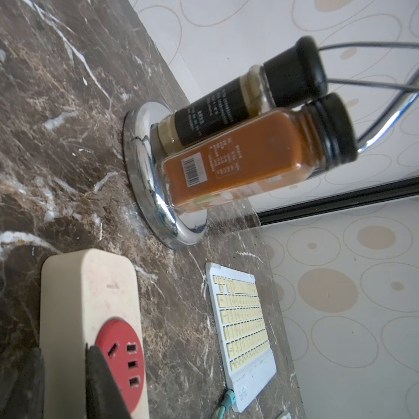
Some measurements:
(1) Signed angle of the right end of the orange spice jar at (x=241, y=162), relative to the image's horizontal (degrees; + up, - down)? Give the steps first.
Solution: Ends: right (x=351, y=123); left (x=165, y=189)
Result: 20
